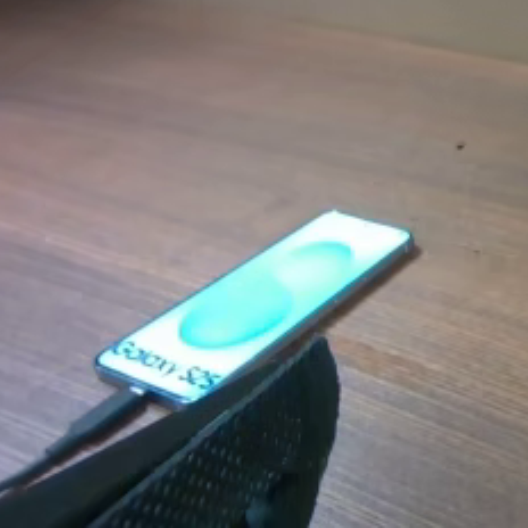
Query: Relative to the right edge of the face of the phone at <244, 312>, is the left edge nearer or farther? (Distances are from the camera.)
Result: farther
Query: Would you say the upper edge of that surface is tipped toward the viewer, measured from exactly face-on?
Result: no
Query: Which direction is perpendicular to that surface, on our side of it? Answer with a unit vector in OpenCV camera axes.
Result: x=-0.22, y=-0.83, z=-0.52
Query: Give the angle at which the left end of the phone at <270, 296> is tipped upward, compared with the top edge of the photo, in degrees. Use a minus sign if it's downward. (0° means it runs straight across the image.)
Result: -34
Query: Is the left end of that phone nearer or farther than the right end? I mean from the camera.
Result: nearer
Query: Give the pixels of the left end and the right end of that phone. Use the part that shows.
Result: <117, 401> and <394, 211>
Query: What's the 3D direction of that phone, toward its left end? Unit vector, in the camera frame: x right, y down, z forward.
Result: x=-0.72, y=0.50, z=-0.48
